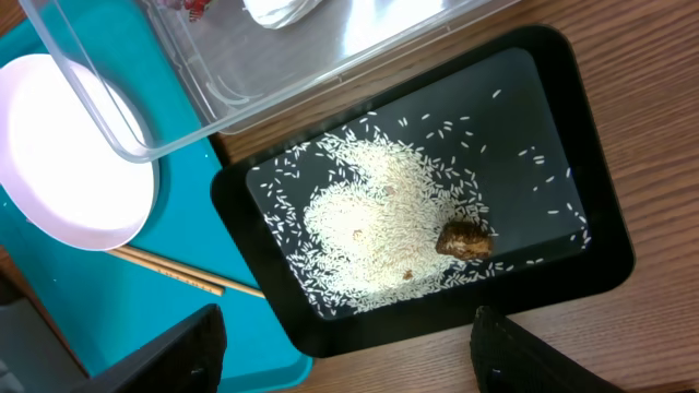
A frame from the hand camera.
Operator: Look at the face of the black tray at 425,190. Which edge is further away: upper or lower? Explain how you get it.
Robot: Normal (right, down, forward): (-0.21, 0.31, -0.93)
Result: the lower edge
